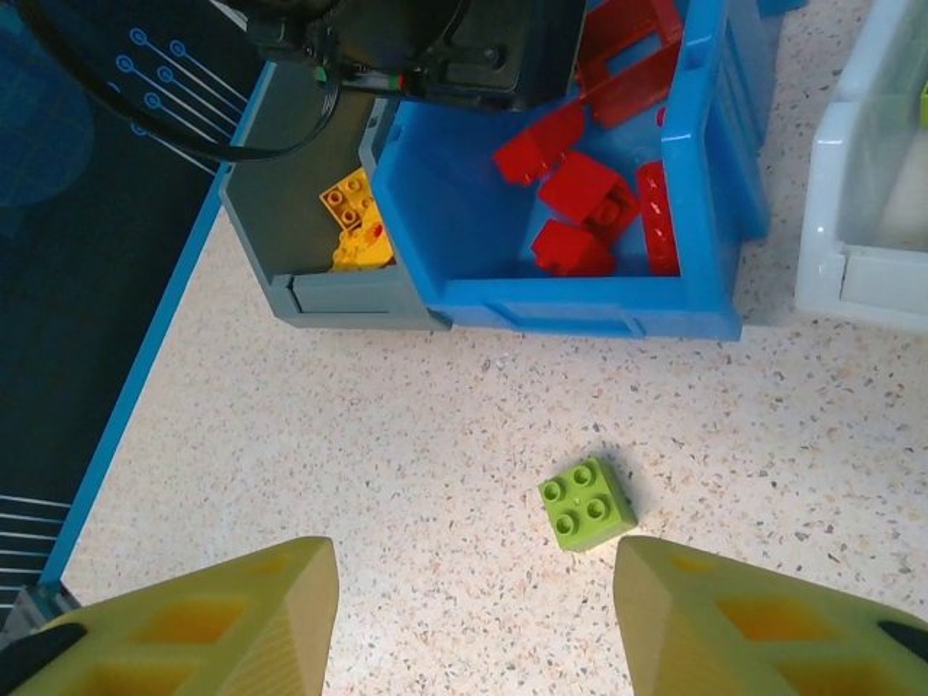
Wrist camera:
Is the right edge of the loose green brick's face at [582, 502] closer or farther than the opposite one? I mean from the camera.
closer
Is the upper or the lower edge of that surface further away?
upper
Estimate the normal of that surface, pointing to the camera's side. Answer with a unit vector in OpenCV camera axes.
(-0.59, -0.37, -0.72)
